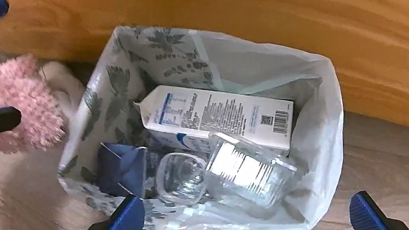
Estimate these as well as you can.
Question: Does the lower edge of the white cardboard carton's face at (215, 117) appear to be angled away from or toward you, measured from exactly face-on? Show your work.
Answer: Normal (right, down, forward): x=-0.17, y=-0.41, z=-0.90
Result: toward me

